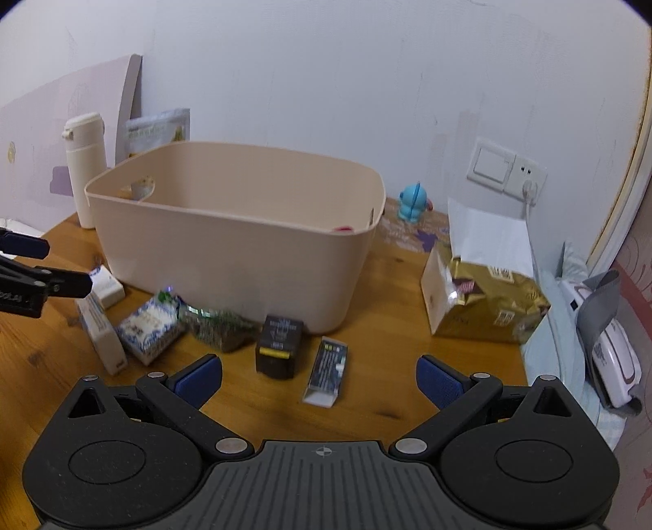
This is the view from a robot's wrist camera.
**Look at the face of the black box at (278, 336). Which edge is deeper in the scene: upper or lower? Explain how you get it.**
Normal (right, down, forward): x=0.13, y=-0.81, z=-0.57
Result: the upper edge

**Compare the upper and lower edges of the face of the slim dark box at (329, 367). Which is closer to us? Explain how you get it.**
Normal (right, down, forward): x=0.11, y=-0.80, z=-0.58
Result: the lower edge

